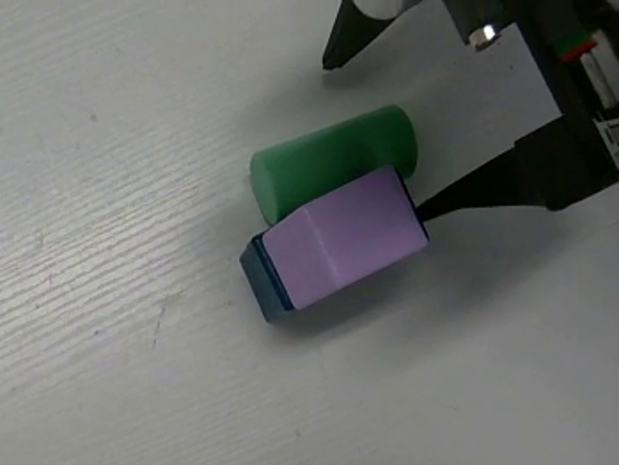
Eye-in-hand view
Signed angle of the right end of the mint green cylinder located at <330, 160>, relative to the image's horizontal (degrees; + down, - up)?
-23
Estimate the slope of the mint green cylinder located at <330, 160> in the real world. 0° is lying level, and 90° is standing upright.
1 deg.
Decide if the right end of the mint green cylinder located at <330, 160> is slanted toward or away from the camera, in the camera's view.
Away.
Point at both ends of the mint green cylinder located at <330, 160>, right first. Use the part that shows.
<412, 125> and <254, 192>
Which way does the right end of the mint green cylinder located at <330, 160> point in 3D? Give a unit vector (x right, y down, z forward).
(0.87, -0.35, 0.33)
